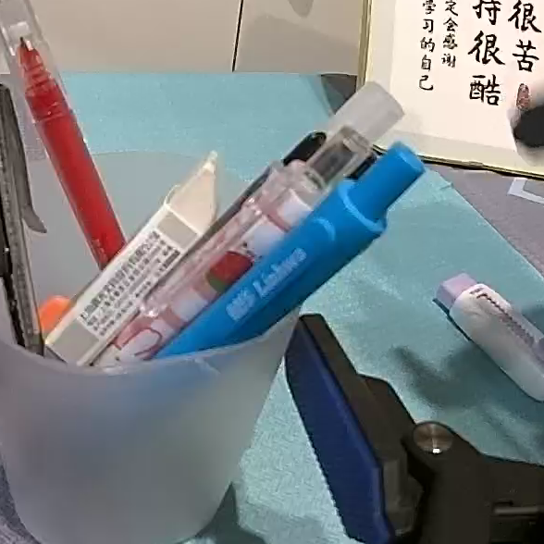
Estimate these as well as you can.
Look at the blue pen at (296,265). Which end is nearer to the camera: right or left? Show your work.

Ends: left (169,368); right (416,155)
Axis, right to left (right, down, forward): (-0.72, 0.61, 0.34)
Result: The right end.

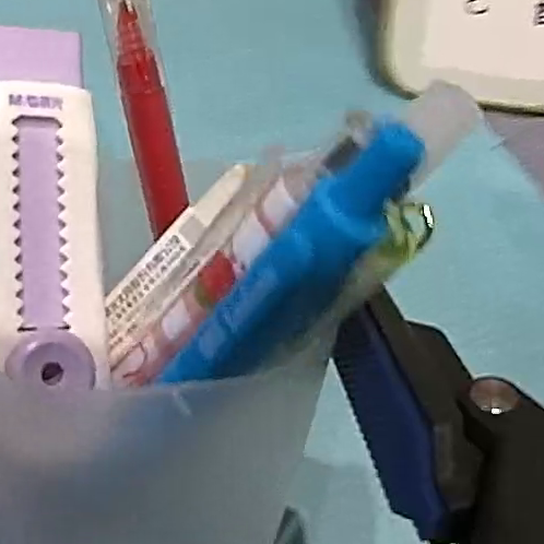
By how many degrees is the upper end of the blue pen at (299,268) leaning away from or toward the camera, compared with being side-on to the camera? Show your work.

Ends: upper (413,131); lower (177,398)
Axis, lower to upper (right, down, forward): (0.57, -0.66, -0.49)
Result: Toward the camera by 30 deg.

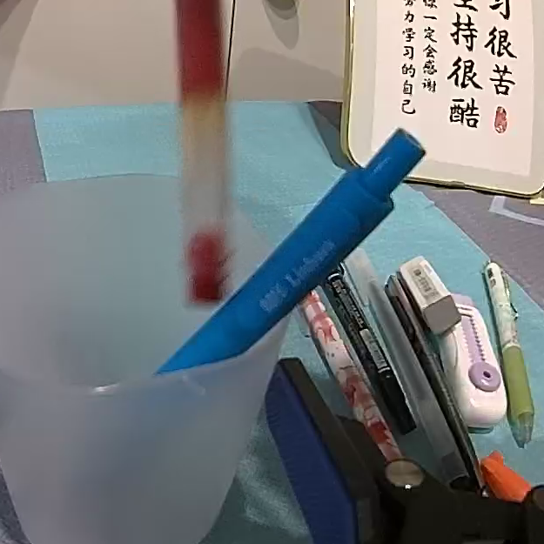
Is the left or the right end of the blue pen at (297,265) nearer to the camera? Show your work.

Ends: right (416,140); left (170,384)
Axis, left to right (right, down, forward): (0.63, -0.63, -0.46)
Result: The right end.

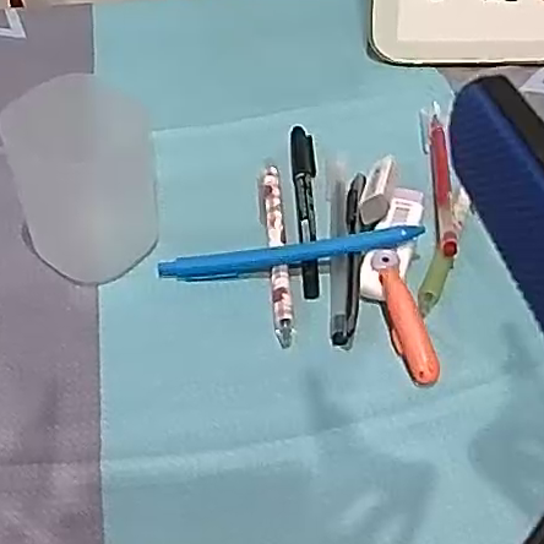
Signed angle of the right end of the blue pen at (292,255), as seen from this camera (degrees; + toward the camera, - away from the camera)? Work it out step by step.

Ends: right (424,229); left (158,272)
Axis, left to right (right, down, forward): (0.99, -0.14, -0.03)
Result: 0

